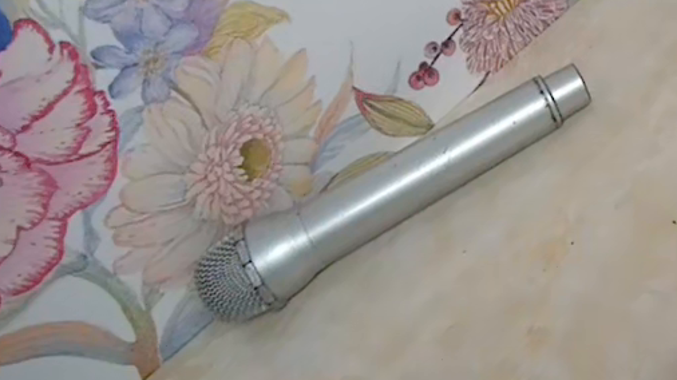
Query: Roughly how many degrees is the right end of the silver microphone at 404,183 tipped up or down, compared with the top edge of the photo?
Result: up by 30 deg
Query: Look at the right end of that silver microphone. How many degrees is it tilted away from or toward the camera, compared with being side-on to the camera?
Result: toward the camera by 7 deg
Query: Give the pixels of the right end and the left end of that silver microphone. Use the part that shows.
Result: 583,79 and 200,301
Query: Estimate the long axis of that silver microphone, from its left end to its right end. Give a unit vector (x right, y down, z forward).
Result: [0.86, -0.47, -0.18]
